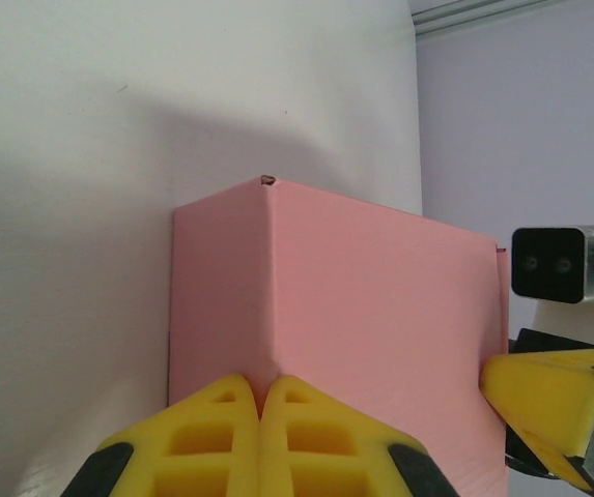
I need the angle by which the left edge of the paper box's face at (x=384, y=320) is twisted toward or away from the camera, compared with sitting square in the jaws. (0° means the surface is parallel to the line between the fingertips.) 44 degrees toward the camera.
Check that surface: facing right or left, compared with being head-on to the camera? Right.
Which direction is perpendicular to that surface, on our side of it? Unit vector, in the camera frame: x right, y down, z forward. x=0.74, y=-0.07, z=-0.67
